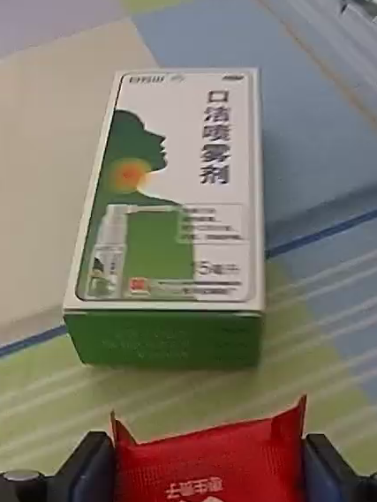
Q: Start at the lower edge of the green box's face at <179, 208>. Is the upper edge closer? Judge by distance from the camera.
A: no
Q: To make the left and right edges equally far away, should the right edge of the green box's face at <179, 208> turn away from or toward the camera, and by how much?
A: turn it away from the camera by 6°
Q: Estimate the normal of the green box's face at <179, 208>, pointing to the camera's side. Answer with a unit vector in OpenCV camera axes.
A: (-0.06, -0.64, -0.77)
